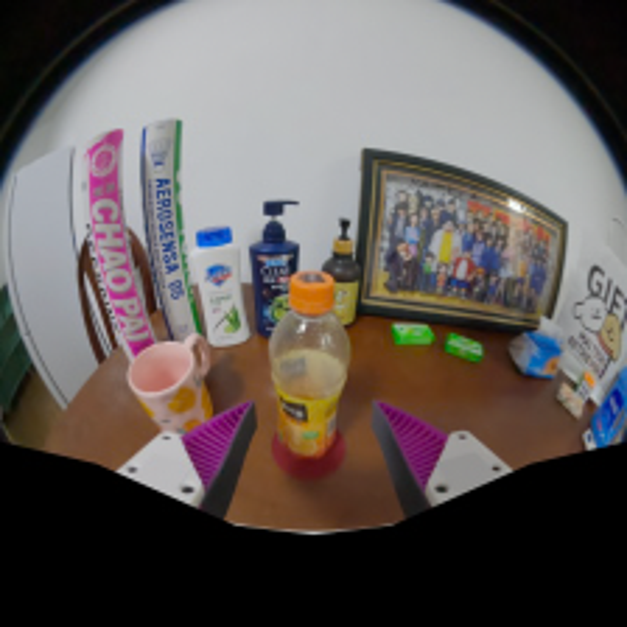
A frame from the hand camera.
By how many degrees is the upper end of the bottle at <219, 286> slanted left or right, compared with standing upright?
right by 1 degree
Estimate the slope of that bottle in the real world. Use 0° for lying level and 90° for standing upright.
89 degrees
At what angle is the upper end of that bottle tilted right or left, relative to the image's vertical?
left by 8 degrees
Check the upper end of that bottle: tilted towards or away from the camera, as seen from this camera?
towards the camera
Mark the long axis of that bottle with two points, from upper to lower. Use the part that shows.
<213, 227> and <229, 345>
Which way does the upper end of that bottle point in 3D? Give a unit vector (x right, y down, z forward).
(0.04, -0.85, -0.52)
